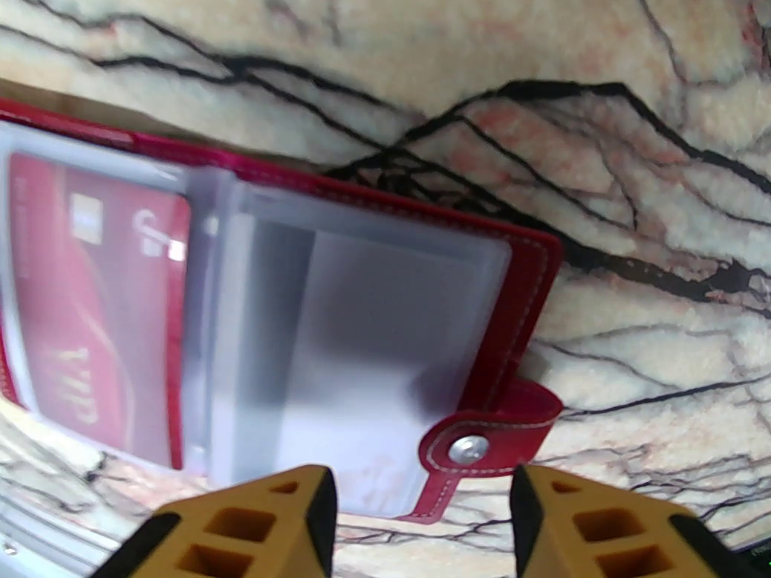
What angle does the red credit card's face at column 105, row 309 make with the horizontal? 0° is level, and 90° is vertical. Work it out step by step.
Normal (right, down, forward): (0.01, 0.45, -0.89)
Up: (0.03, 0.45, -0.89)
Result: 1 degree

